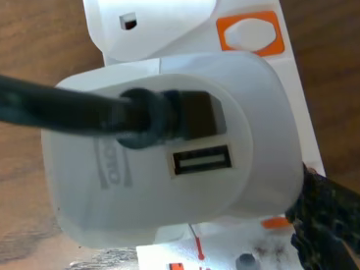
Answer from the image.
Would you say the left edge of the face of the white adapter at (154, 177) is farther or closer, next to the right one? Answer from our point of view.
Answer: farther
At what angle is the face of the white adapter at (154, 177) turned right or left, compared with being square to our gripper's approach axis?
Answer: 19° left
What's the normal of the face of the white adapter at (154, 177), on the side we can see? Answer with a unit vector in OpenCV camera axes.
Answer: (-0.08, 0.03, -1.00)
